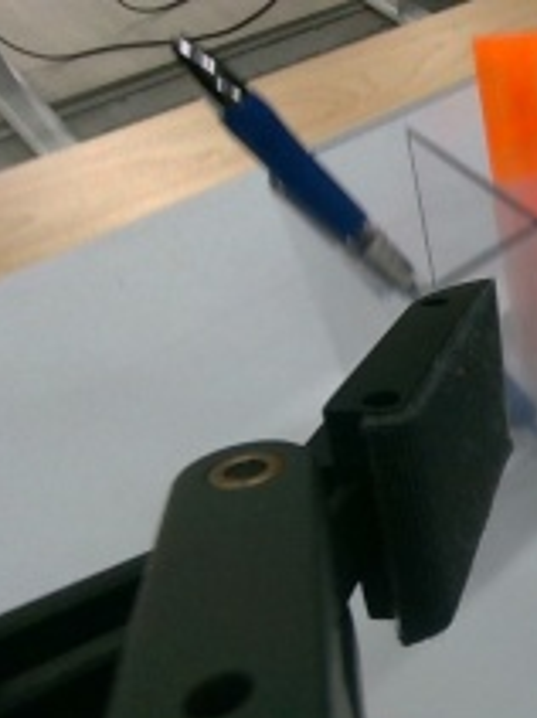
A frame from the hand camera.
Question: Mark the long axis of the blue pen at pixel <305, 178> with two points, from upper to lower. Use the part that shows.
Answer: <176, 40> and <411, 292>

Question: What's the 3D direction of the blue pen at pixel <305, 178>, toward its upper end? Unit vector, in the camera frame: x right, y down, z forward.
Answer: (-0.69, -0.61, -0.39)

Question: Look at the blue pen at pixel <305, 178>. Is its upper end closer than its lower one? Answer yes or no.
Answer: Yes.

